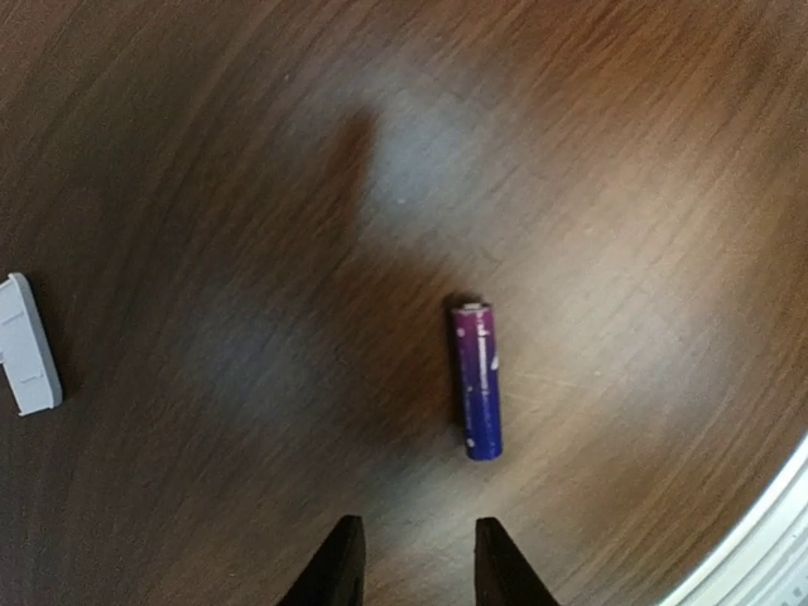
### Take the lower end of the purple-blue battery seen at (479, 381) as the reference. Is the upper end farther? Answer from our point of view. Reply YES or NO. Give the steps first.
Ends: upper (471, 302); lower (486, 460)
Axis, lower to upper (right, down, forward): x=-0.14, y=-0.98, z=-0.17
Result: NO

